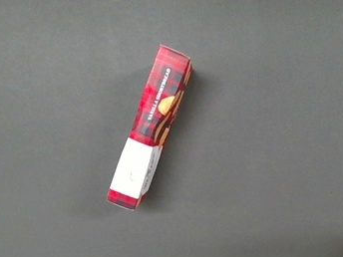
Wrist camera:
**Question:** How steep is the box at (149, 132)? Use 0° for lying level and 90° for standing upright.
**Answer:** 0 degrees.

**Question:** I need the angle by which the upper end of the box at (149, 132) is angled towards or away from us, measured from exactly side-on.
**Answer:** 3 degrees towards us.

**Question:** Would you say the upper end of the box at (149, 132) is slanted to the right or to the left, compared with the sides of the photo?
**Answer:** To the right.

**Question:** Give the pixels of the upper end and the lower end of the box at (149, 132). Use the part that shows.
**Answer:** (178, 52) and (122, 206)

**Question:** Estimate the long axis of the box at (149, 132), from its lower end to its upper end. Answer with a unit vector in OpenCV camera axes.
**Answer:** (0.37, -0.93, -0.03)

